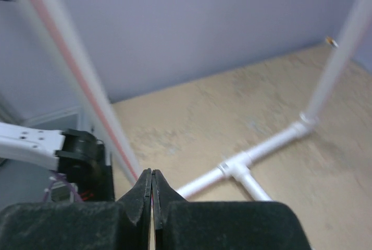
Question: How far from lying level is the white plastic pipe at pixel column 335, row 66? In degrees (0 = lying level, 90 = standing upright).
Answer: 87 degrees

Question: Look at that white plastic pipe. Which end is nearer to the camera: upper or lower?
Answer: upper

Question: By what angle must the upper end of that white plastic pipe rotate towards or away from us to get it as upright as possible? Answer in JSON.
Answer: {"turn": "away", "degrees": 3}

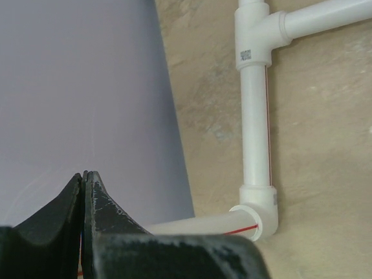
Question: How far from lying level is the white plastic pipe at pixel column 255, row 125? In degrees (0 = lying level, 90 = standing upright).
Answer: 2 degrees

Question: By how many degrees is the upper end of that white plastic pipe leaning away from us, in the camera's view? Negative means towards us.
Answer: 6

